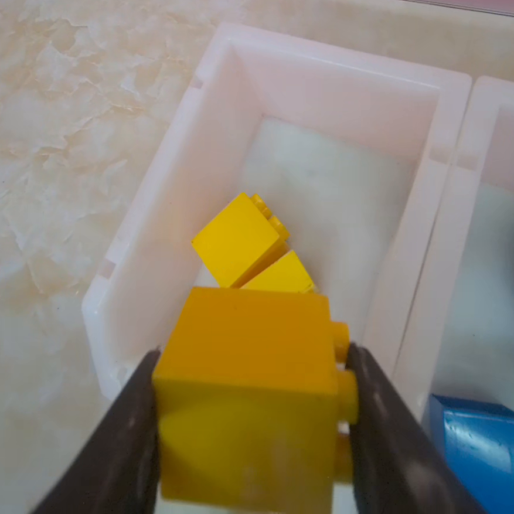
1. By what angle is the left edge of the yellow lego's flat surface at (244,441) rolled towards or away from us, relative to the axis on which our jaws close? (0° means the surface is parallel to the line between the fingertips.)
away from us by 6 deg
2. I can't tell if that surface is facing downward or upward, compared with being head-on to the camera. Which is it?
downward
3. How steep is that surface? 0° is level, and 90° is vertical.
32 deg
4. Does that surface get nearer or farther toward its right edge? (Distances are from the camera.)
nearer
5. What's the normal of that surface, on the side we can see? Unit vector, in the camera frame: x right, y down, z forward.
x=-0.08, y=0.38, z=-0.92
